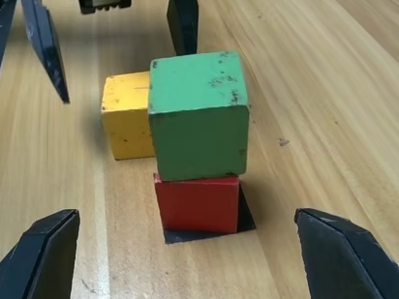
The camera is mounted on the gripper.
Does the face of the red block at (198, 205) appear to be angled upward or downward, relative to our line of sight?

Down

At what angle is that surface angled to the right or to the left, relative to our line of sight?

Left by 3°

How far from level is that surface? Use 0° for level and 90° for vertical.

88°

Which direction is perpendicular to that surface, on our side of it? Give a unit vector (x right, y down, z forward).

x=-0.02, y=0.65, z=-0.76

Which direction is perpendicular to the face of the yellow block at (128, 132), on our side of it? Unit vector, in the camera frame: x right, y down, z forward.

x=0.08, y=0.65, z=-0.76

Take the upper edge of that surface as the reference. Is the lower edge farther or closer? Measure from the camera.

Farther

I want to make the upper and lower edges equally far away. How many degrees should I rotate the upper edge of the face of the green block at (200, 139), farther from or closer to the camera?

Turn it farther from the camera by 42°

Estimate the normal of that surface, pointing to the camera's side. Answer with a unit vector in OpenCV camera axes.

x=0.07, y=0.68, z=-0.73

